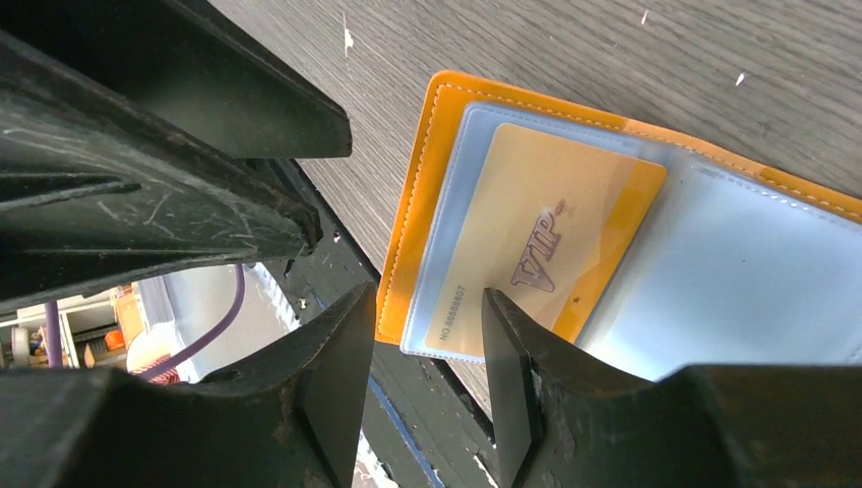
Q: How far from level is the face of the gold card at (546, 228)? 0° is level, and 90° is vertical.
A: 48°
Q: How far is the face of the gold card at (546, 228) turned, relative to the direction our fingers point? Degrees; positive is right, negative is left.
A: -1
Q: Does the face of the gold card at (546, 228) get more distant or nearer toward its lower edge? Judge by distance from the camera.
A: More distant
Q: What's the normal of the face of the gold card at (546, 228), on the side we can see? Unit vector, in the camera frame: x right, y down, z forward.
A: (-0.02, 0.47, -0.88)
